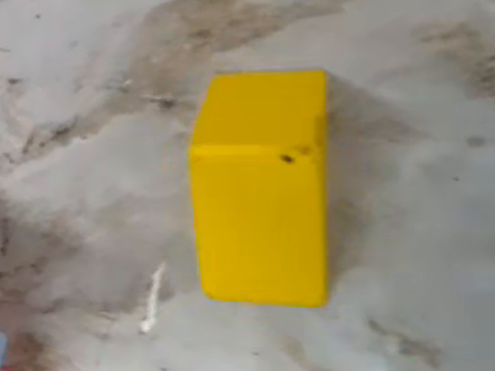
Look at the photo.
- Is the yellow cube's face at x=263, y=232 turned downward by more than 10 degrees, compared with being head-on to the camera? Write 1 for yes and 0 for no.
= 1
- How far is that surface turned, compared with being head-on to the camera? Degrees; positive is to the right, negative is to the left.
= -8
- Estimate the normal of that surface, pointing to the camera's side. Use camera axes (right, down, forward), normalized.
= x=-0.12, y=0.50, z=-0.86
